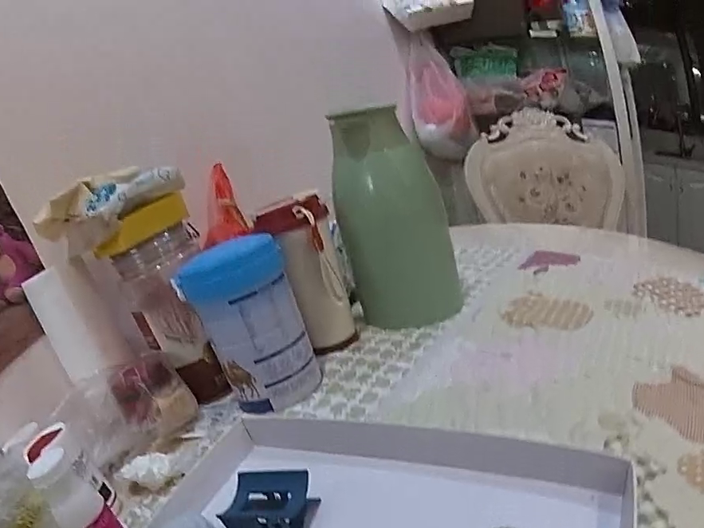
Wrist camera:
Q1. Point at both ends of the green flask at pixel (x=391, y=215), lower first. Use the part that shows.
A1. (x=422, y=326) and (x=355, y=108)

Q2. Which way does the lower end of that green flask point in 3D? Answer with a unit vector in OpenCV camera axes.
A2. x=0.28, y=0.95, z=0.15

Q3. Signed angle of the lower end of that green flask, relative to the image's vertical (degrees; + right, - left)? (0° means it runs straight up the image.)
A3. 17

